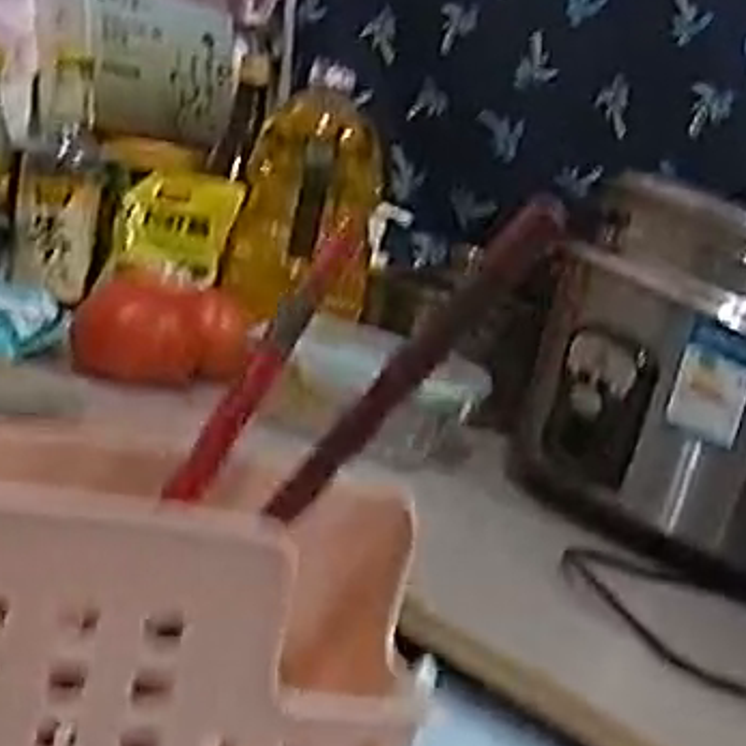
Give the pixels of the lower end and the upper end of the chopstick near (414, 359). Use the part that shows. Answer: (273, 521) and (556, 202)
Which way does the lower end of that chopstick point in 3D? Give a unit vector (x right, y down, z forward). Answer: x=-0.64, y=0.76, z=0.10
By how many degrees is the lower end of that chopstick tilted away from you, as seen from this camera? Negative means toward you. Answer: 4
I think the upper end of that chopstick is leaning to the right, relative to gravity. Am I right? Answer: Yes.
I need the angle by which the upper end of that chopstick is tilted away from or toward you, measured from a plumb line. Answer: 2° away from me.
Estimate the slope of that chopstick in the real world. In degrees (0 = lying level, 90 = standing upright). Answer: 65°.
